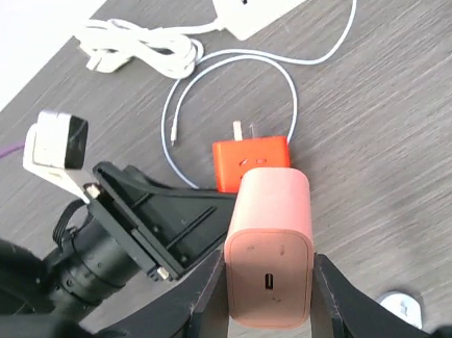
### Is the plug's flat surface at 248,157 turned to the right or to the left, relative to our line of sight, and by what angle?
to the right by 4 degrees

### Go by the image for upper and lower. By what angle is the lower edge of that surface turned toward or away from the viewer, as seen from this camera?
toward the viewer by 16 degrees

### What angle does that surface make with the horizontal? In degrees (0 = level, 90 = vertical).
35 degrees

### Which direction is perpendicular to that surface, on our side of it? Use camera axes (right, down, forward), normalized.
(0.01, -0.25, -0.97)

